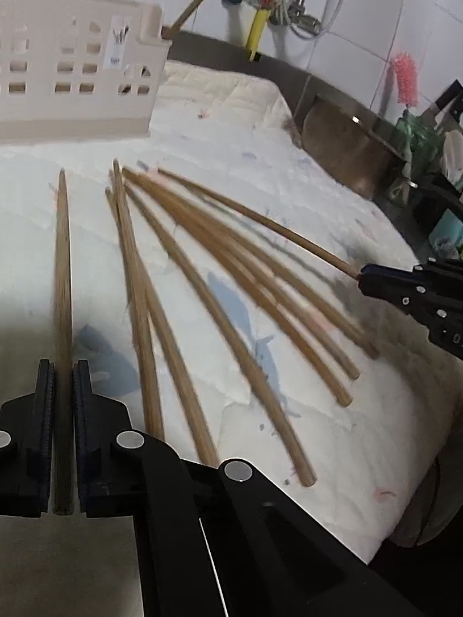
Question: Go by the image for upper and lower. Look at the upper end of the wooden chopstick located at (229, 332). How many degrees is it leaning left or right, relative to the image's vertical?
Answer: 32° left

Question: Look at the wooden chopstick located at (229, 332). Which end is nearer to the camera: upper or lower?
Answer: lower

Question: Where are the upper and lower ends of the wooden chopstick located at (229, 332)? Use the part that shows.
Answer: (127, 187) and (311, 485)

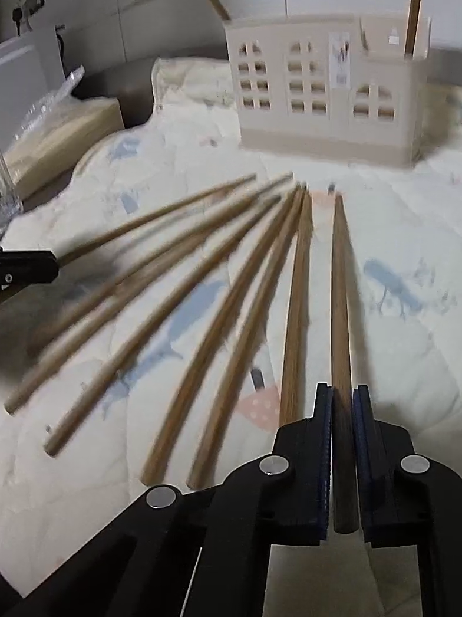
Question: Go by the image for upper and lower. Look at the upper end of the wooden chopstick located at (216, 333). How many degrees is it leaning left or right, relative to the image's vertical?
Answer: 27° right

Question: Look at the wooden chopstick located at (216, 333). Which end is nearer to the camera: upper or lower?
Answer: lower

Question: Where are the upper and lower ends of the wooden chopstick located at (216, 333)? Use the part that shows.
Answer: (298, 187) and (147, 485)

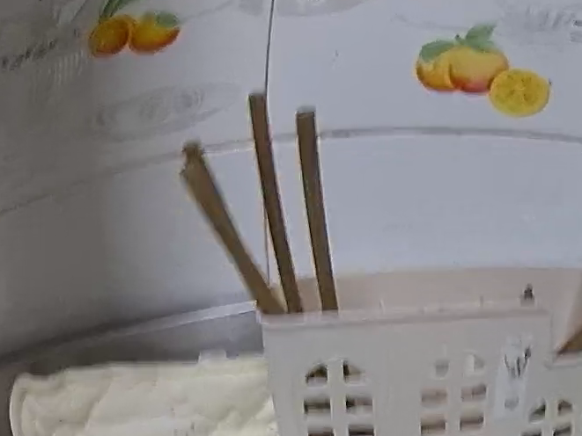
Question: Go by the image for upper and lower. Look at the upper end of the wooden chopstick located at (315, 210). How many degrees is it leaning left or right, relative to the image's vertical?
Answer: 7° left

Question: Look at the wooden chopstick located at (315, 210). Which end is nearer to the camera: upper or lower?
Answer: upper

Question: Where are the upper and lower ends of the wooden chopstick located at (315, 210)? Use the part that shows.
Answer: (305, 109) and (331, 311)

